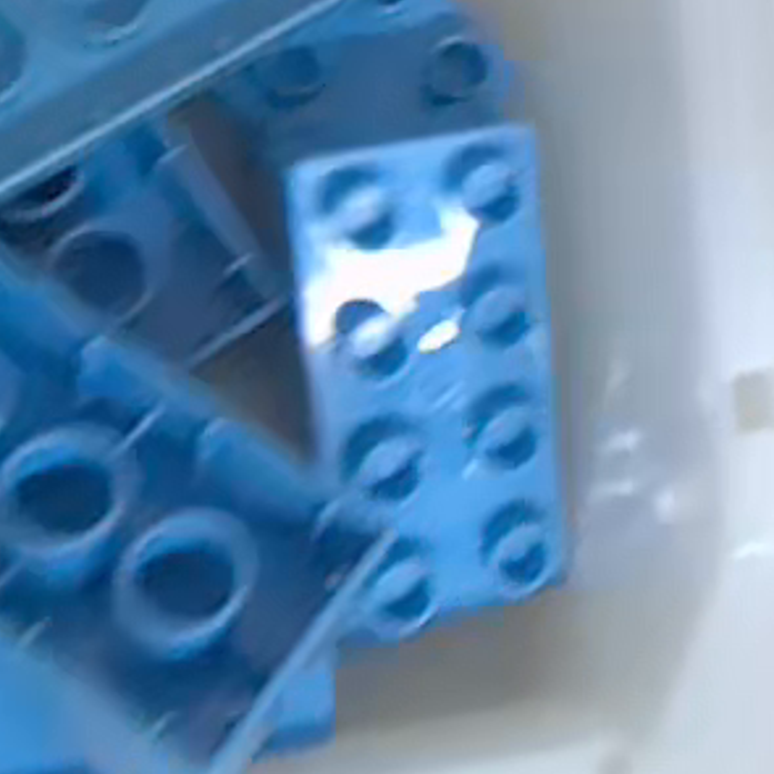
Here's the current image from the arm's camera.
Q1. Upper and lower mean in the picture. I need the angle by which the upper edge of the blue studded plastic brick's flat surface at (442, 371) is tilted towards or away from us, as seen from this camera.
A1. Towards by 16 degrees.

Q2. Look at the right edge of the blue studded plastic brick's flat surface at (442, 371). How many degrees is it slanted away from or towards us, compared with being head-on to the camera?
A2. Away by 17 degrees.

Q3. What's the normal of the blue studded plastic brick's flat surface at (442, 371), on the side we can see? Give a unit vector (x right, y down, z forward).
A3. [0.26, 0.27, -0.93]

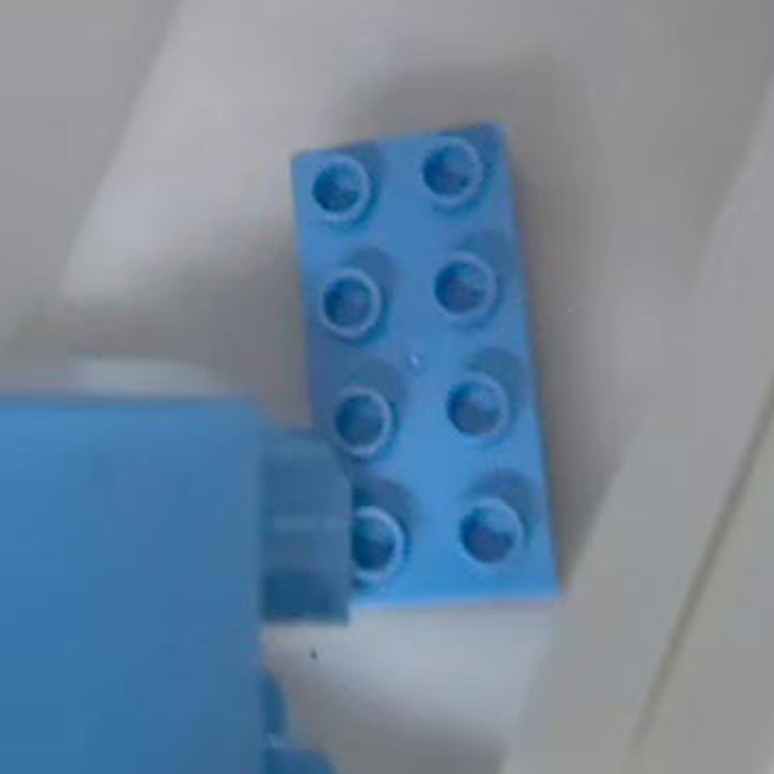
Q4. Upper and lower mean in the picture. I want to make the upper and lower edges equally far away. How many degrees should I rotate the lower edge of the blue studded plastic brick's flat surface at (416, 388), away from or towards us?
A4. Turn it away from us by 7 degrees.

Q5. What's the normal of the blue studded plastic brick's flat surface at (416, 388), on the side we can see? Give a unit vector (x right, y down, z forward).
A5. [-0.12, -0.12, -0.99]

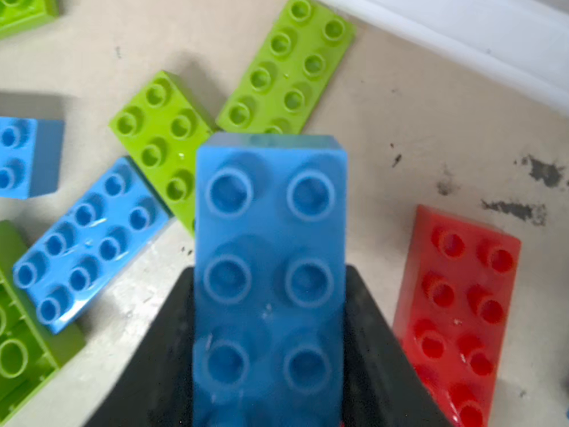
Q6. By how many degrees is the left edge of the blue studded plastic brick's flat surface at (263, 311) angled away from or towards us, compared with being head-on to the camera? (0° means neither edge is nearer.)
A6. 0 degrees.

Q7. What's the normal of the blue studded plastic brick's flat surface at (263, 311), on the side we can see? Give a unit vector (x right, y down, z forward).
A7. [0.05, 0.24, -0.97]

